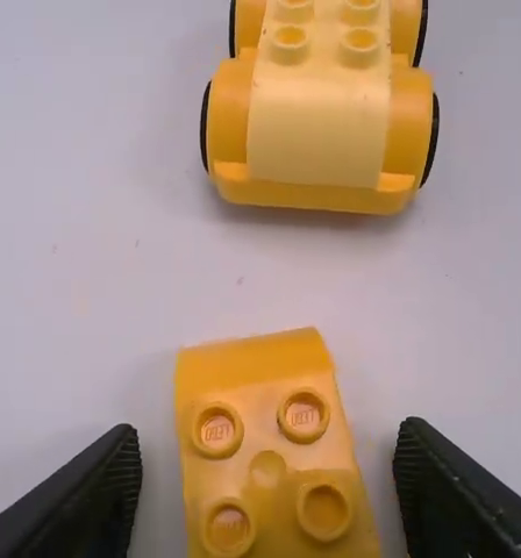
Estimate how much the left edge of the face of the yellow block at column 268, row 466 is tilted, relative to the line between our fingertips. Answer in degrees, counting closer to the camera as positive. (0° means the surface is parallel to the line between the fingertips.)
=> 0
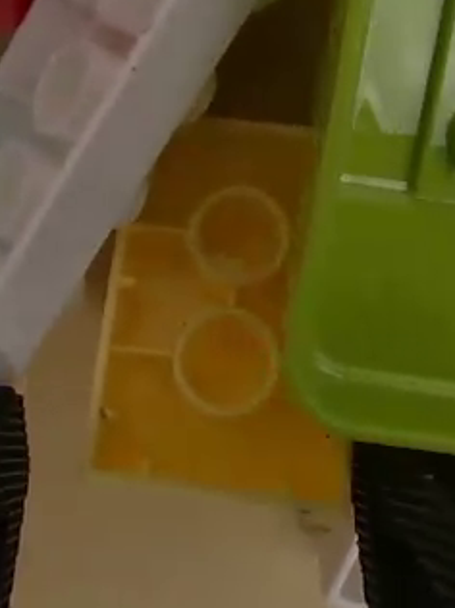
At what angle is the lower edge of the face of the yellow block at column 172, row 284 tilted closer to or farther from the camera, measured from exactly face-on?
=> 2° farther
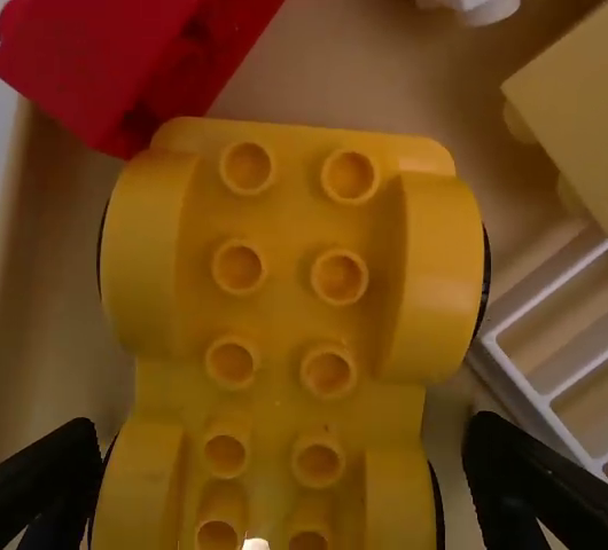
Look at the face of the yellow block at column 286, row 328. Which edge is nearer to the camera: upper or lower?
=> upper
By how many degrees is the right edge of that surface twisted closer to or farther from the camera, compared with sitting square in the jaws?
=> 5° closer
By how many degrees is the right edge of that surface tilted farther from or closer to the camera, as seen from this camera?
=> 5° closer
